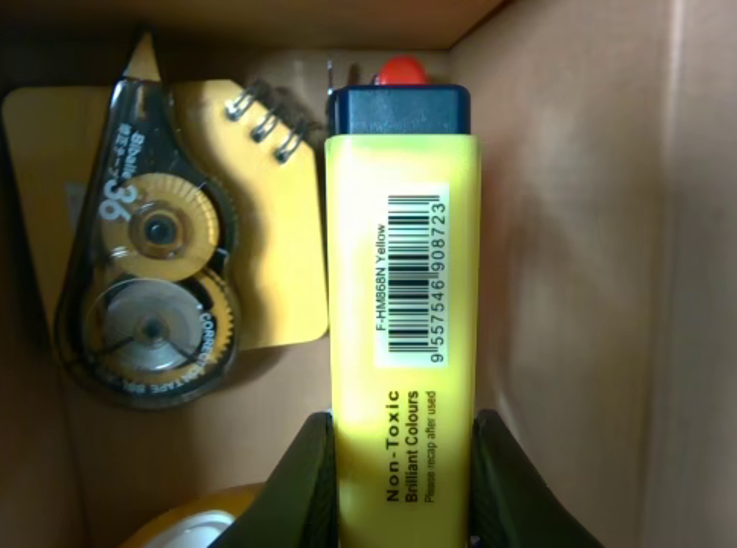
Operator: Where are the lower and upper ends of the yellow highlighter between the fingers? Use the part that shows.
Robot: 401,547 and 403,70
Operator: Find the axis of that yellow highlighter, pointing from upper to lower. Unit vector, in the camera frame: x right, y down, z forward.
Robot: [0.00, 0.99, 0.12]
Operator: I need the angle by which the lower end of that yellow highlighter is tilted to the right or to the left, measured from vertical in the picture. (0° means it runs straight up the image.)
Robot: 0 deg
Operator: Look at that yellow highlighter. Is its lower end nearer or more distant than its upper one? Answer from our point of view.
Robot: more distant
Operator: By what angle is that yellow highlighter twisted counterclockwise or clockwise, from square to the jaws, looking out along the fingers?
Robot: 0 deg
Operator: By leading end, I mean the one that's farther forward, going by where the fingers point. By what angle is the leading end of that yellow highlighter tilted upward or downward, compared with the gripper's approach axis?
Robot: 72 deg up
